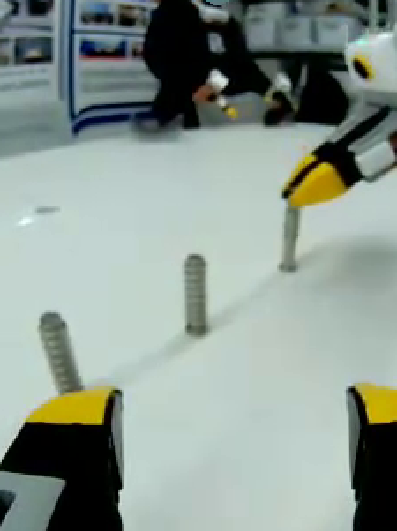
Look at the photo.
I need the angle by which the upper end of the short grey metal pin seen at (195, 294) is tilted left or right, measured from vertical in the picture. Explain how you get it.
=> Ends: upper (194, 254); lower (197, 334)
Result: left by 3 degrees
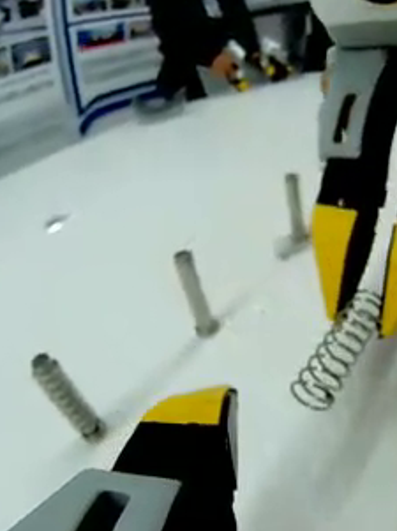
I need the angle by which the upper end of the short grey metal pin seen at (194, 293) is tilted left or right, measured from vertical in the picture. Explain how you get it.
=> Ends: upper (180, 250); lower (210, 336)
Result: left by 19 degrees
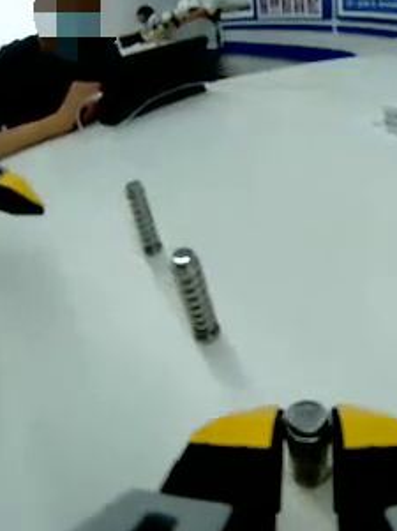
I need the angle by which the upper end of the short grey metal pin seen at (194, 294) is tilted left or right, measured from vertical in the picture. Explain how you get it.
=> Ends: upper (181, 248); lower (209, 341)
Result: left by 17 degrees
